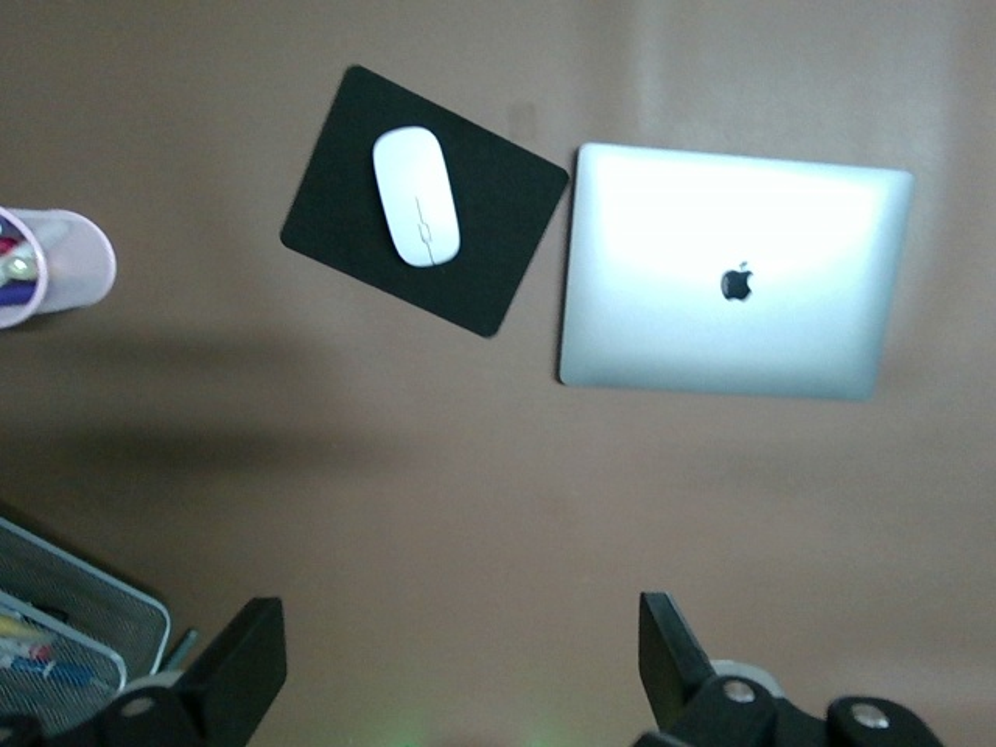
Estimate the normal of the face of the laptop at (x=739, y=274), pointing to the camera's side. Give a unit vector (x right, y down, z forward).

x=0.06, y=0.21, z=-0.98

